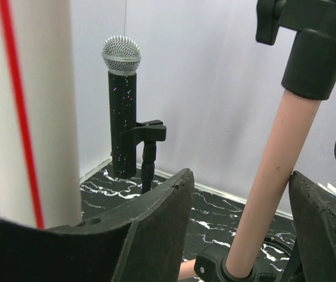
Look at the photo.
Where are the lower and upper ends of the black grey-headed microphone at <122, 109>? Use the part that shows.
<123, 178> and <121, 35>
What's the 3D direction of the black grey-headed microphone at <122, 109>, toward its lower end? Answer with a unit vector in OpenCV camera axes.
[-0.06, 0.89, 0.46]
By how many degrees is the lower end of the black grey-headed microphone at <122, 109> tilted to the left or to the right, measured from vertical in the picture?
to the right by 1°
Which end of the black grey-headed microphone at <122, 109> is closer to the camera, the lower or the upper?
the upper end
